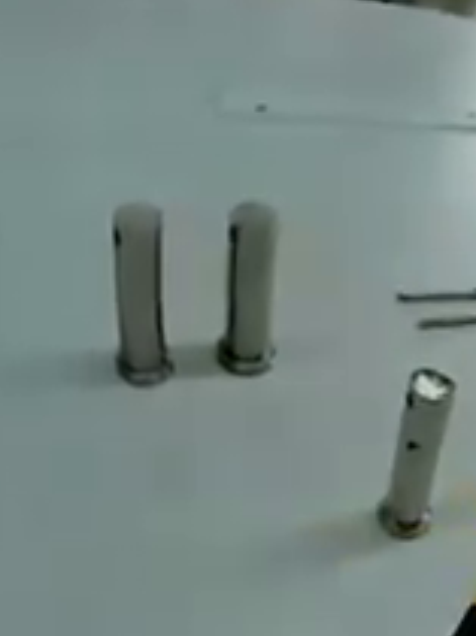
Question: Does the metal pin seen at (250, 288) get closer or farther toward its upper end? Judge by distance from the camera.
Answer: Closer

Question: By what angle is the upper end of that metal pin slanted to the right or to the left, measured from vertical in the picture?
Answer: 3° right

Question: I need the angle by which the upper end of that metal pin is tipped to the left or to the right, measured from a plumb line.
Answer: 1° left

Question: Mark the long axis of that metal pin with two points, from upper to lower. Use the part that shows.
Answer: (257, 203) and (248, 373)

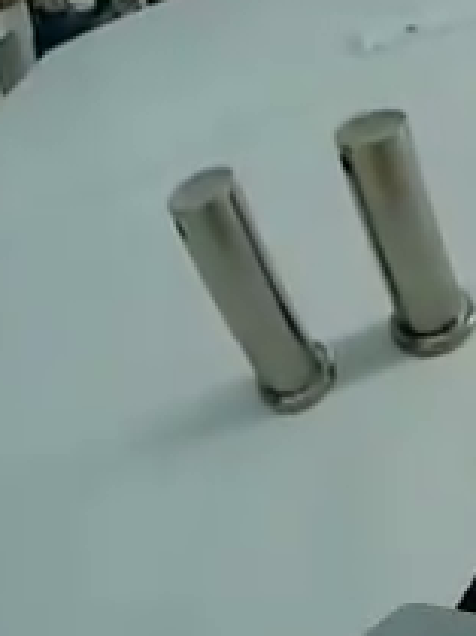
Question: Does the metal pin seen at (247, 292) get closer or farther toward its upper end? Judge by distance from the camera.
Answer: Closer

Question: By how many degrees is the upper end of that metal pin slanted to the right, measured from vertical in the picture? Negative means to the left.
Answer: -28

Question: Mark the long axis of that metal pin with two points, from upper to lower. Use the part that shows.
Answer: (193, 177) and (310, 402)

